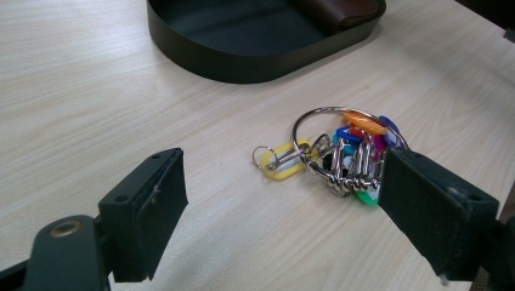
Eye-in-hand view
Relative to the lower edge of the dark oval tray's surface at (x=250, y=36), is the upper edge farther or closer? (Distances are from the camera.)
Farther.
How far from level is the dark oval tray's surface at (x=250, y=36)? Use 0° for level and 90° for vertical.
1°.
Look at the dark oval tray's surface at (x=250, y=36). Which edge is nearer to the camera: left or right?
Left.
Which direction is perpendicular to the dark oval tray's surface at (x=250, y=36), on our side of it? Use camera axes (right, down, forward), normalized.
[0.24, -0.53, -0.81]
